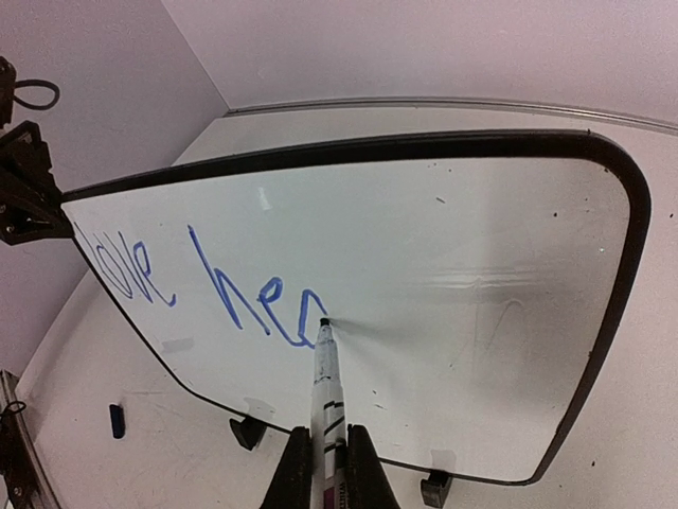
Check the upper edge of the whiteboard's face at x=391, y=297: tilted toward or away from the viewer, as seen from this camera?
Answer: Toward.
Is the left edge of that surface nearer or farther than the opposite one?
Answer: Farther.
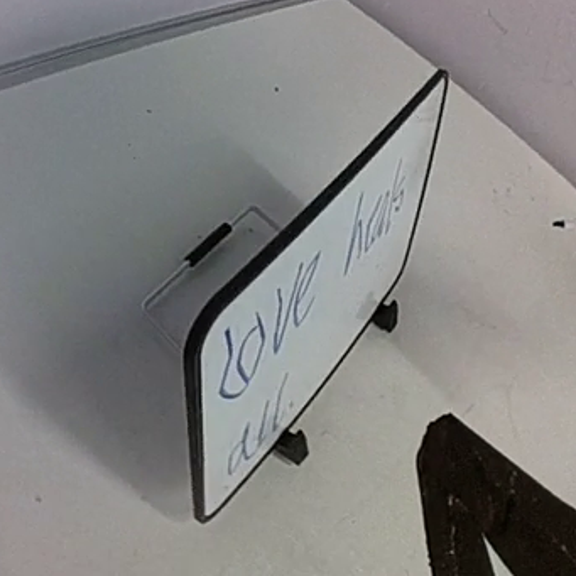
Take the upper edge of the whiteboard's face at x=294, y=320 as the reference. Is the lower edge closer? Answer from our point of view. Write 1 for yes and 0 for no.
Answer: 0
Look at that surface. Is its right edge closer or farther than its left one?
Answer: Farther.
